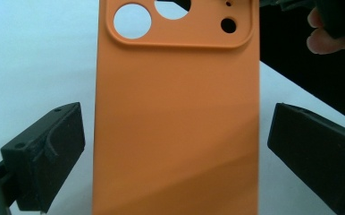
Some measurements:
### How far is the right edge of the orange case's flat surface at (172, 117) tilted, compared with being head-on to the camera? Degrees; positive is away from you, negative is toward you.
7

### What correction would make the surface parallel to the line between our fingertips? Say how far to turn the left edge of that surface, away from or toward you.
turn it away from me by 2°

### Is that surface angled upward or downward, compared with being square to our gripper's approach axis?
up

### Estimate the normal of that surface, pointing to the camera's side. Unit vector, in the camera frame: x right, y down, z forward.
(0.13, -0.03, -0.99)

